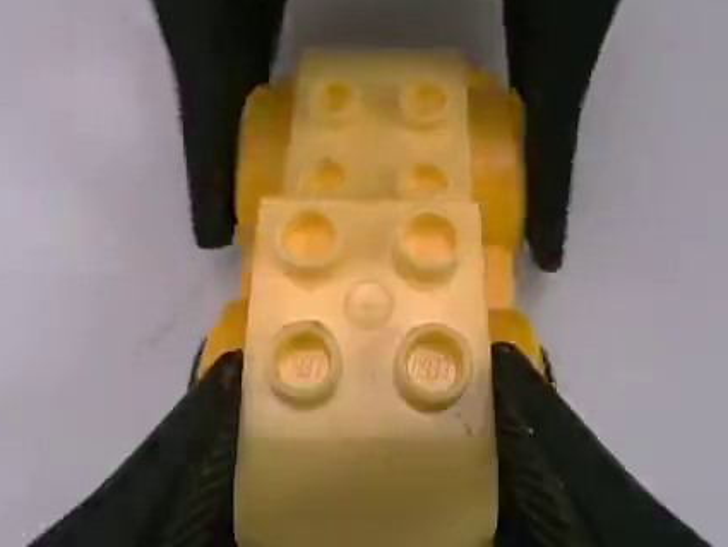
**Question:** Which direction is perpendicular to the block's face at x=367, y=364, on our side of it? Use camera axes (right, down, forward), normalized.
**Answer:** (-0.02, -0.31, -0.95)

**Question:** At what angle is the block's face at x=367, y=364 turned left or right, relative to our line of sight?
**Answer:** 1° left

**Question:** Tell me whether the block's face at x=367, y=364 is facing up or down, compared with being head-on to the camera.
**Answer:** up

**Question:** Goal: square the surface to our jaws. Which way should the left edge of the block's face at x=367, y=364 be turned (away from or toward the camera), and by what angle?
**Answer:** turn it 1° toward the camera

